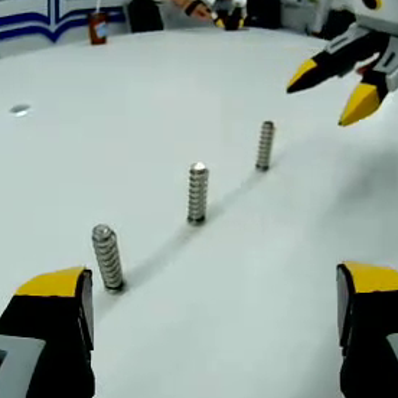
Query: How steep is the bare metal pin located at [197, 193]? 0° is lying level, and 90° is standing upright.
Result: 89 degrees
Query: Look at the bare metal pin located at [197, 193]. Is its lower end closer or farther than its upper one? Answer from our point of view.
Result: Farther
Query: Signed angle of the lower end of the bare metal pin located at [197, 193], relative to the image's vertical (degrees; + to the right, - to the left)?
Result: -3
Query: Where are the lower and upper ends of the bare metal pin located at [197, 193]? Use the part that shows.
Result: [196, 224] and [199, 163]
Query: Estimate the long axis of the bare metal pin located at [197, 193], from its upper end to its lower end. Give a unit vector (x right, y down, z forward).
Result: (-0.05, 0.77, 0.63)
